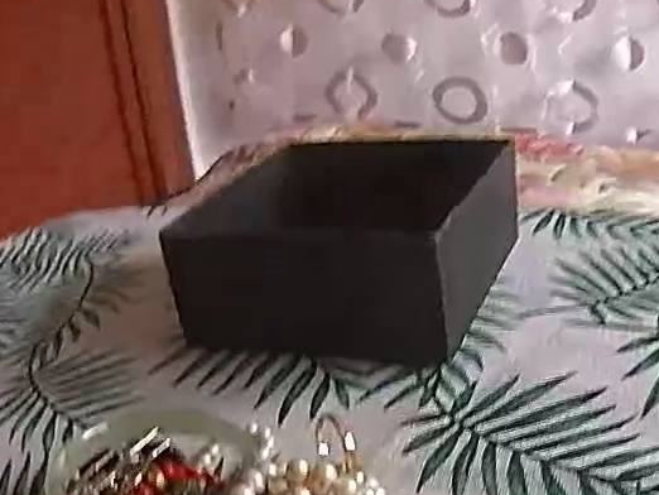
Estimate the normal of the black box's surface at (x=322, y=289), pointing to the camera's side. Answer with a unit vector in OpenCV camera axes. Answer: x=-0.40, y=0.43, z=-0.81
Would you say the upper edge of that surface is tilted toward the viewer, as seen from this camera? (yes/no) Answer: Yes.
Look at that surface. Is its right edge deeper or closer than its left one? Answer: Closer.
